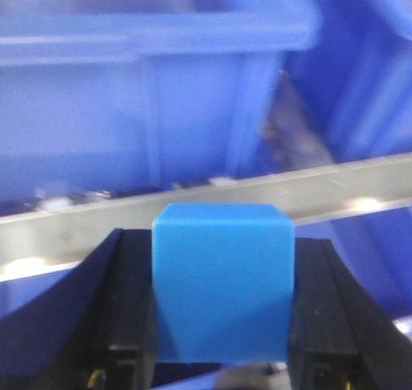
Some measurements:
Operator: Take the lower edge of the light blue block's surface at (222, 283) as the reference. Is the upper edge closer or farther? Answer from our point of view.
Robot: Closer.
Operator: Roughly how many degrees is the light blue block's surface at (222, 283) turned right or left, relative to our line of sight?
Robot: 2° right.
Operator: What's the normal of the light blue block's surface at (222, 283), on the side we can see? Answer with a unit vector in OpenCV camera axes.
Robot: (-0.01, 0.11, -0.99)
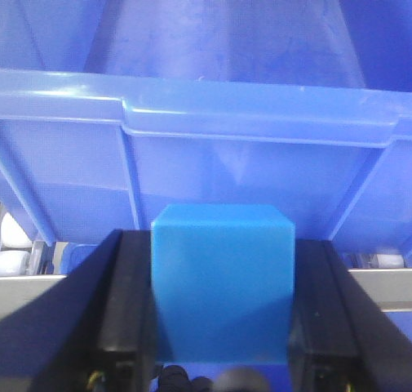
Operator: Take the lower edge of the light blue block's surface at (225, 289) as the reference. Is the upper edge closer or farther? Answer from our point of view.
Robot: Closer.
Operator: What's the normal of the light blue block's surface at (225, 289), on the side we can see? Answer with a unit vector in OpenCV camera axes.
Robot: (0.01, 0.21, -0.98)
